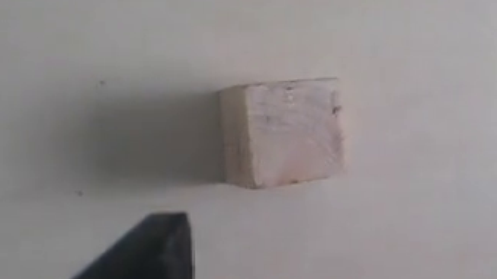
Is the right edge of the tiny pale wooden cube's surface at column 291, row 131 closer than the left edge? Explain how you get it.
Normal (right, down, forward): (0.28, -0.02, -0.96)
Result: No
